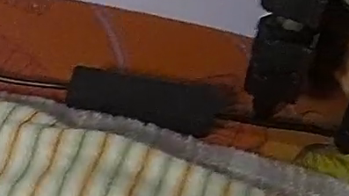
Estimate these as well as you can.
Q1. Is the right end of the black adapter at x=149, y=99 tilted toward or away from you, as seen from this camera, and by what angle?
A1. 3° toward

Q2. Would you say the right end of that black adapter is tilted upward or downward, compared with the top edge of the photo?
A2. down

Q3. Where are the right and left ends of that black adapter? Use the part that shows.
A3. x=231, y=117 and x=66, y=83

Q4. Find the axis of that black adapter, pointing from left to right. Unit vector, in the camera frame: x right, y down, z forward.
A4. [0.98, 0.18, 0.00]

